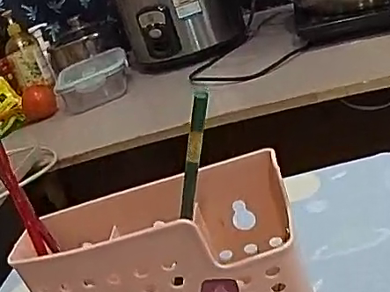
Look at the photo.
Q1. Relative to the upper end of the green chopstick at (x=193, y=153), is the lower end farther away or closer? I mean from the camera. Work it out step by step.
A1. Ends: lower (x=185, y=218); upper (x=201, y=89)
Axis, upper to lower (right, down, forward): [-0.10, 0.84, 0.53]
Result: farther away

